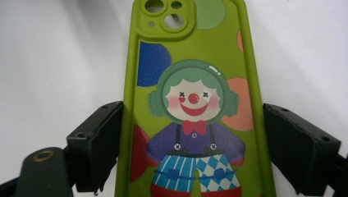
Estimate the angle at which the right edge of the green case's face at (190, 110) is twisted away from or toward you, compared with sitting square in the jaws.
toward by 1 deg
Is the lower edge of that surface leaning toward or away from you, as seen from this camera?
toward
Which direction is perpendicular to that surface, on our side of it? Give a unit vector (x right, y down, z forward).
[0.00, -0.31, -0.95]
